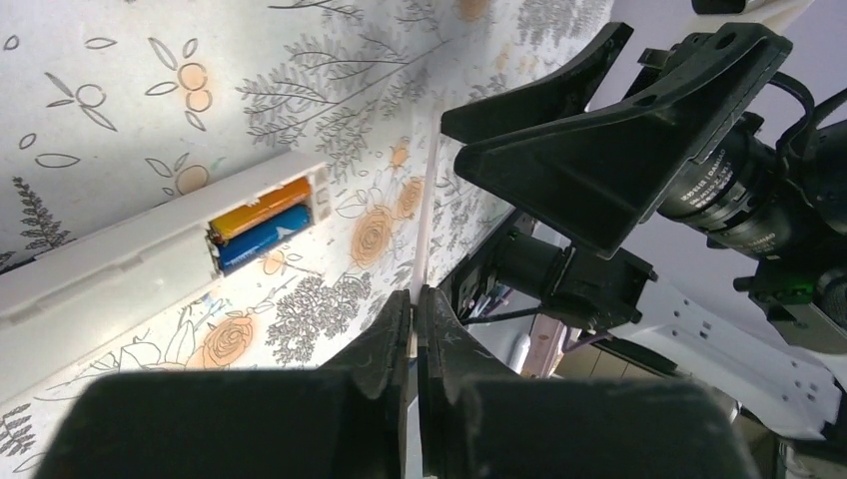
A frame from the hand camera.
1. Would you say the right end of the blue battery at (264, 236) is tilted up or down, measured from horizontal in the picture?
Up.
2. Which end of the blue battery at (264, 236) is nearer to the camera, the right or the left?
Left.
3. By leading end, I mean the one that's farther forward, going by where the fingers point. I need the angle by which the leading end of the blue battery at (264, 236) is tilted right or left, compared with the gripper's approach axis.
Right by 36°.
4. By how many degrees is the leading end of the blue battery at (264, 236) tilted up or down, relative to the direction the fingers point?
Down by 16°.
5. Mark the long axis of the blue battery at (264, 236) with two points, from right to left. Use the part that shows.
(309, 212) and (216, 263)
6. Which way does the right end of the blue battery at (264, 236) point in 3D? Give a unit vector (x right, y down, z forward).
[0.57, -0.46, 0.68]
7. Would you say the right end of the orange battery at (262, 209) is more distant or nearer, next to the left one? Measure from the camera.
More distant.
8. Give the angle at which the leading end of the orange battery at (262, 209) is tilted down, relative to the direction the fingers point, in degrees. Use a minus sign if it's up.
15
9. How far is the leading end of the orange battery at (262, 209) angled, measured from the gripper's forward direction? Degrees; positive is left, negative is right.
-36
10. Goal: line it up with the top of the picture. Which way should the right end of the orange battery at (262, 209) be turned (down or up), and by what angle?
Turn it down by 27°.
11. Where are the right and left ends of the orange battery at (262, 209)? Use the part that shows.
(310, 185) and (211, 235)
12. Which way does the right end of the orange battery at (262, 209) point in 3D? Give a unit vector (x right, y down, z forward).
[0.57, -0.46, 0.68]
